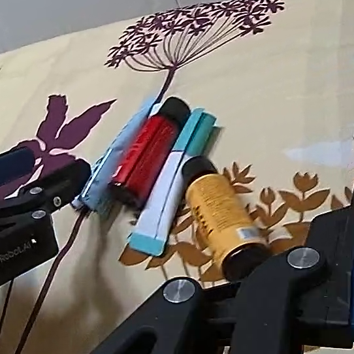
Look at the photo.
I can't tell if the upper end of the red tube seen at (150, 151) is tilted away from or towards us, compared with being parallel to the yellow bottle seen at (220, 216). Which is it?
towards
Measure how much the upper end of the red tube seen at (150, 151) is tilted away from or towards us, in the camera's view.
23 degrees away
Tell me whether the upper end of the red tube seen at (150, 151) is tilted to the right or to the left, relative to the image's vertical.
right
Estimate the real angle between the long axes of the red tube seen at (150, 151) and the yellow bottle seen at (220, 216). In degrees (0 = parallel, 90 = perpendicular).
49 degrees
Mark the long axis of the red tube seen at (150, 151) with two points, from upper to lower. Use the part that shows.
(180, 99) and (122, 204)
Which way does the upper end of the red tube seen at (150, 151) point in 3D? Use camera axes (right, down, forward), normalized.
(0.44, -0.82, 0.36)
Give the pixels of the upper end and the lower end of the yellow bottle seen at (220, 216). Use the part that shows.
(191, 158) and (253, 273)
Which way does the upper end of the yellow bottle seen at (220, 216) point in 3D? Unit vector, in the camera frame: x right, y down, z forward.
(-0.23, -0.58, 0.78)
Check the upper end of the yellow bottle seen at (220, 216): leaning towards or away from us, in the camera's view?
away
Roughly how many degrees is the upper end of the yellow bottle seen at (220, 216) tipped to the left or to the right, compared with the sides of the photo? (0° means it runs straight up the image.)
28 degrees left
